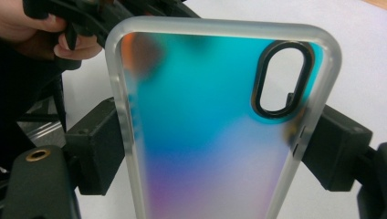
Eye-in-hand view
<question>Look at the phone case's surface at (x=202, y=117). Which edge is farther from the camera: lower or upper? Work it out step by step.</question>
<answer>Normal (right, down, forward): (-0.07, 0.53, -0.85)
Result: the lower edge</answer>
